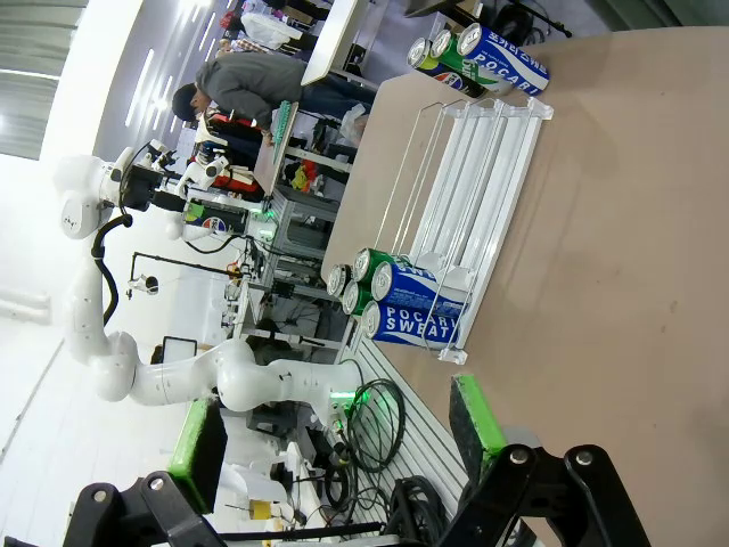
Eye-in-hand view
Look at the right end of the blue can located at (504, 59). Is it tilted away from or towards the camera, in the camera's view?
away from the camera
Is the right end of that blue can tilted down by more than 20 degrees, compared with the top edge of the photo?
yes
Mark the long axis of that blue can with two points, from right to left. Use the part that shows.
(546, 86) and (461, 34)
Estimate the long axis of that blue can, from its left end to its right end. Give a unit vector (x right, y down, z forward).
x=0.90, y=0.21, z=0.39
